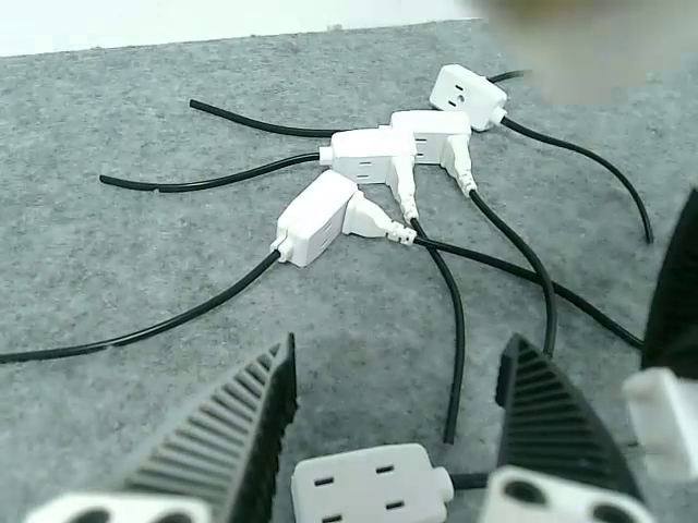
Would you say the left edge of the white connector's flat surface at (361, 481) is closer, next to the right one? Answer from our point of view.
Yes
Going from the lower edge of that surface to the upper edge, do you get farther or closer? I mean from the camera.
Farther
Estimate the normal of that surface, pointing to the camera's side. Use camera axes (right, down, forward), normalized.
(0.16, -0.71, -0.69)
